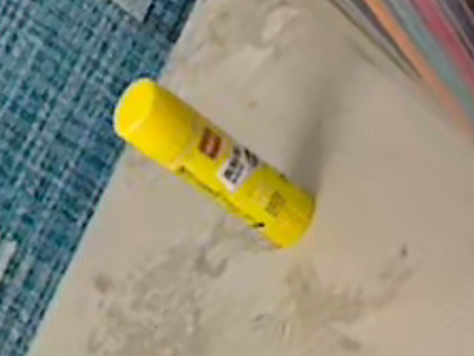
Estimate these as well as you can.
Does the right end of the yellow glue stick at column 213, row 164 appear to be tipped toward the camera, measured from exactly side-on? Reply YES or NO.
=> NO
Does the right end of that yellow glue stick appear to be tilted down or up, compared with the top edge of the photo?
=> down
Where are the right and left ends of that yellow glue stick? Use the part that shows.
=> column 309, row 231 and column 119, row 98
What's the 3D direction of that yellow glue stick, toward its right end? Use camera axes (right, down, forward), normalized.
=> x=0.70, y=0.46, z=0.55
